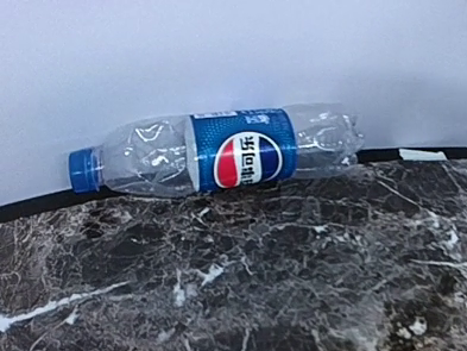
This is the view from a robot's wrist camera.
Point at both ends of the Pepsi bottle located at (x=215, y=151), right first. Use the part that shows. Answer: (x=361, y=140) and (x=69, y=176)
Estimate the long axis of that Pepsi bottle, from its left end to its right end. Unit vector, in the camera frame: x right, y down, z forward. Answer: [0.97, -0.11, 0.19]
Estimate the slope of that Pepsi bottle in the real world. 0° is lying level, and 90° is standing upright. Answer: 2 deg
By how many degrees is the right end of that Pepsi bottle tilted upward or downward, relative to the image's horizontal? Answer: Up by 7 deg
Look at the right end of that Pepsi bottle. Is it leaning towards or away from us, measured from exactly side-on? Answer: Away
